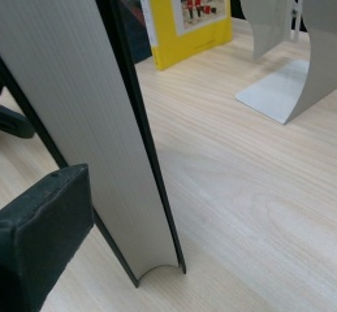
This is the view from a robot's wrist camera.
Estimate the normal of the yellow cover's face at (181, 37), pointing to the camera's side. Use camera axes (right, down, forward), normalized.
(0.52, 0.50, -0.69)
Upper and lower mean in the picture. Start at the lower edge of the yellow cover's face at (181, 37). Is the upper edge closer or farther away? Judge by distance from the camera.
closer
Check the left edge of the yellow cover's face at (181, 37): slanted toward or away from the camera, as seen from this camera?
toward
